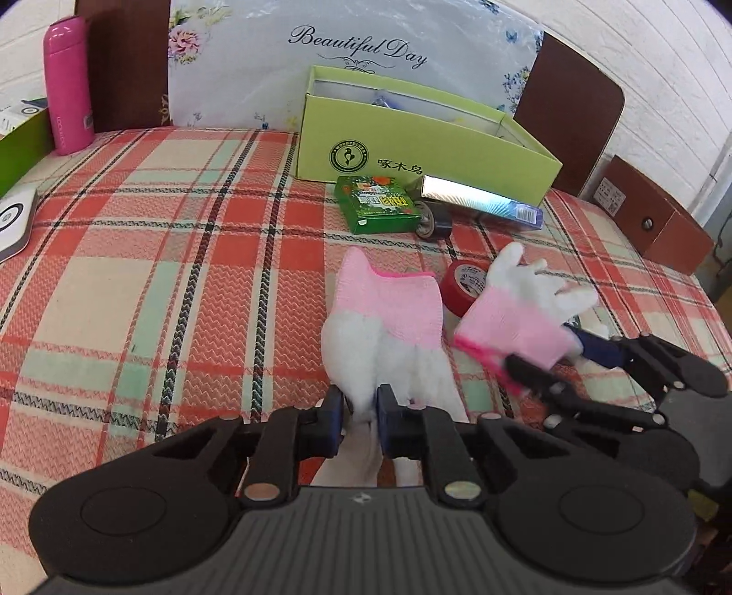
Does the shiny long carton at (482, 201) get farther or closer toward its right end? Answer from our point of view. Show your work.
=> Ends: right (543, 222); left (421, 183)
Axis, left to right (right, down, forward): [0.96, 0.14, 0.23]
Result: farther
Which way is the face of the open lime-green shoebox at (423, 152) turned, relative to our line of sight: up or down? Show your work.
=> Normal (right, down, forward): [0.09, 0.77, -0.63]
Result: down
